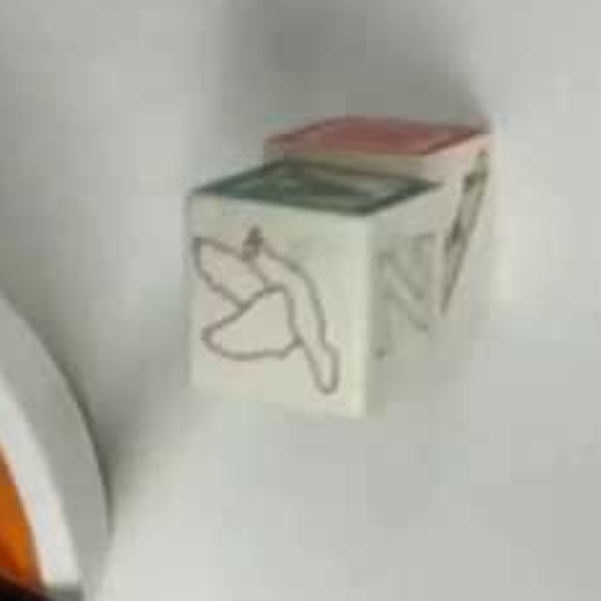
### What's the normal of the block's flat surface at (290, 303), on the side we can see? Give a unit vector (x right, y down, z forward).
[-0.46, 0.23, -0.86]

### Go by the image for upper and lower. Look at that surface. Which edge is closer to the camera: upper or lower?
Upper

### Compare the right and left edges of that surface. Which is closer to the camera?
Right

